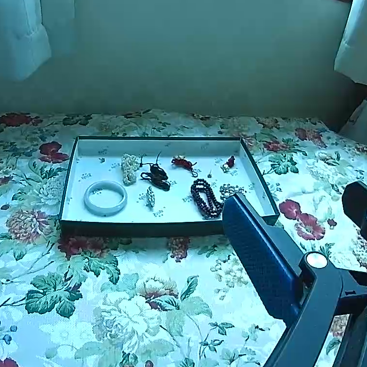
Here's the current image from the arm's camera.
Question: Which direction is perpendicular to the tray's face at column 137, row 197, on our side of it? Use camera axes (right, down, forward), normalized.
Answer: [0.14, -0.73, -0.67]

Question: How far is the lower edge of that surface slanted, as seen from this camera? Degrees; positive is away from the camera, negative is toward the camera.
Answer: -44

